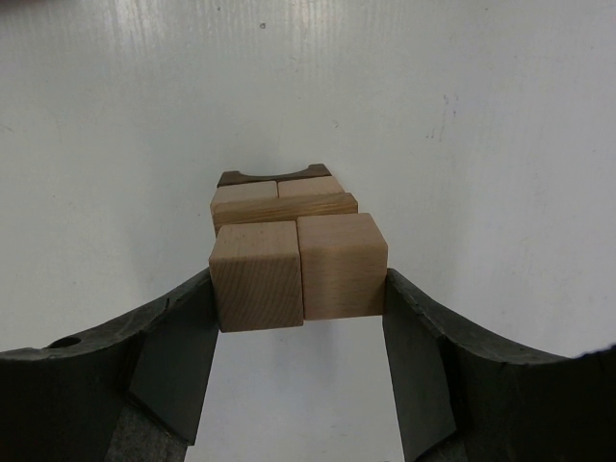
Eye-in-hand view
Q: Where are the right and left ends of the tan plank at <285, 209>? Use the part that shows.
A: <357, 201> and <212, 217>
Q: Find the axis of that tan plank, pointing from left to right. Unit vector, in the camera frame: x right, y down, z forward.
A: (0.99, -0.11, 0.05)
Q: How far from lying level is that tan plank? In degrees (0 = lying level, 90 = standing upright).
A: 1°.
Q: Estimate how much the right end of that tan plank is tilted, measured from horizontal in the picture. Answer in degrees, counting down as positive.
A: -6
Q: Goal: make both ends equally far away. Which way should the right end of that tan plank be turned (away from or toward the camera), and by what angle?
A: 0°.
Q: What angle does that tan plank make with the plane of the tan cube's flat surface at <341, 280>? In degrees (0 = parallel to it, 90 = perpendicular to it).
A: 2°.
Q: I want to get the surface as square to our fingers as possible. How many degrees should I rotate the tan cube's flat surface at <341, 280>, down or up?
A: Turn it down by 27°.
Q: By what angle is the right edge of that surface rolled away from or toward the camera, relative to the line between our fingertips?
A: Away by 5°.
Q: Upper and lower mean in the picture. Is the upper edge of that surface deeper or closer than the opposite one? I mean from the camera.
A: Closer.
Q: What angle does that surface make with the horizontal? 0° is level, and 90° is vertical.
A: 3°.
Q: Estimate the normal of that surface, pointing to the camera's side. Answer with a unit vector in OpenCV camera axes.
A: (0.06, 0.40, -0.92)
